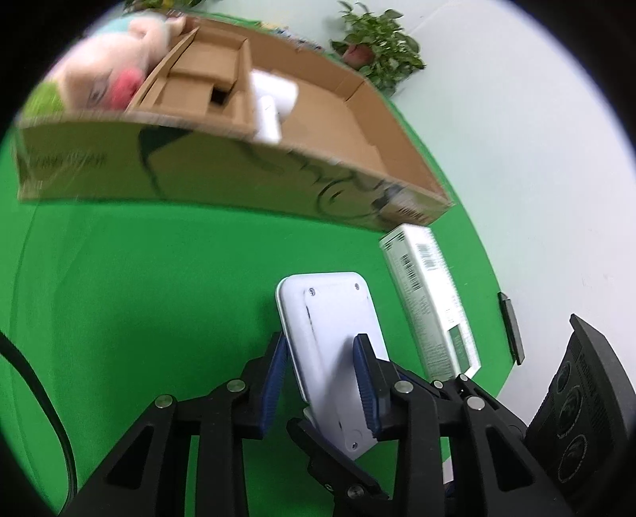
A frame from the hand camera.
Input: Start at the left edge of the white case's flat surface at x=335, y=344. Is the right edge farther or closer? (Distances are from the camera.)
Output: Farther.
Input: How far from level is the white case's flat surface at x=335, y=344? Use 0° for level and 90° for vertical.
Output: 3°.
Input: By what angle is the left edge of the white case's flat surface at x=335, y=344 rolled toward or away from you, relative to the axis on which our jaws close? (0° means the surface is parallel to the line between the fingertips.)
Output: Toward by 30°.
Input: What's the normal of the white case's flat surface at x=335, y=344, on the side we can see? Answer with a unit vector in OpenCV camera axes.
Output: (0.51, -0.40, -0.76)
